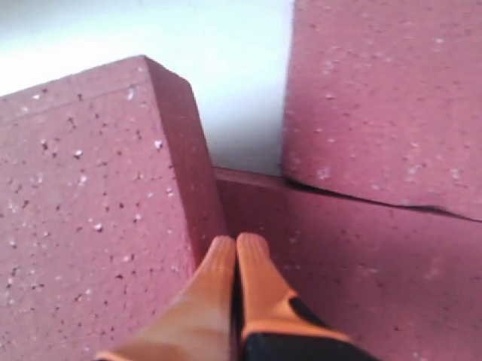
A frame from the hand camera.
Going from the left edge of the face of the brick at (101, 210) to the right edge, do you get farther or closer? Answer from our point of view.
Closer.
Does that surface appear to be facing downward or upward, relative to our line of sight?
Down.
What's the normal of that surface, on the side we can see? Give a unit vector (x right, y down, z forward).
[-0.10, 0.14, -0.99]
